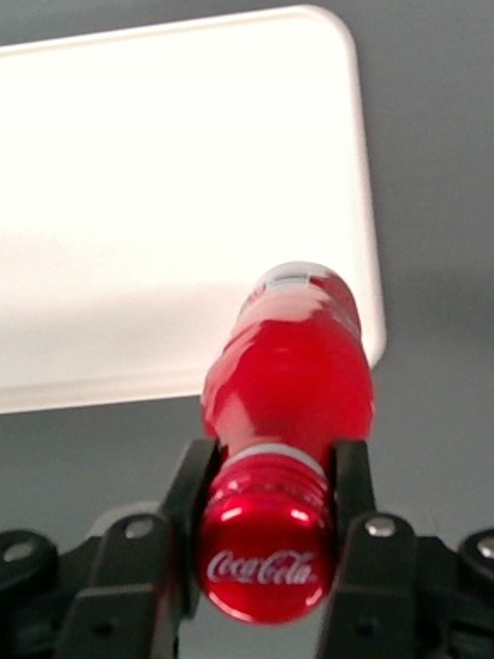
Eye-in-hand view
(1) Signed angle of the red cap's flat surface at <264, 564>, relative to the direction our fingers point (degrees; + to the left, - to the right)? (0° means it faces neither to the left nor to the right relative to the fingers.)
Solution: 0
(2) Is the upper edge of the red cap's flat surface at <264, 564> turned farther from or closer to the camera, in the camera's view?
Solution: closer
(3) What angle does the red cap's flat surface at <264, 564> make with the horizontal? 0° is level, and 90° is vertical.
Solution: 2°
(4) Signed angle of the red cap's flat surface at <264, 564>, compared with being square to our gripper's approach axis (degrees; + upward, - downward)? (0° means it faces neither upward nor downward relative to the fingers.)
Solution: -2
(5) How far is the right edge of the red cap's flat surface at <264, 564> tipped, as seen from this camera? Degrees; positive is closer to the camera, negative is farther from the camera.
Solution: 4
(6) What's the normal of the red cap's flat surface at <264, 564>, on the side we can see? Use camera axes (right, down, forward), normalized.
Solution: [-0.09, 0.28, -0.95]
